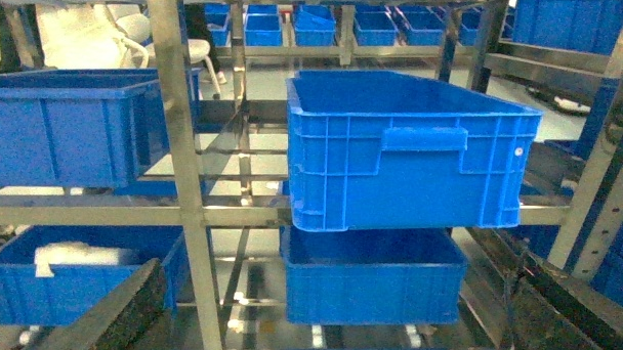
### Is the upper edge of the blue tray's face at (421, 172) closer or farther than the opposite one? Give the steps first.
Normal (right, down, forward): [0.08, 0.37, -0.93]
Result: closer

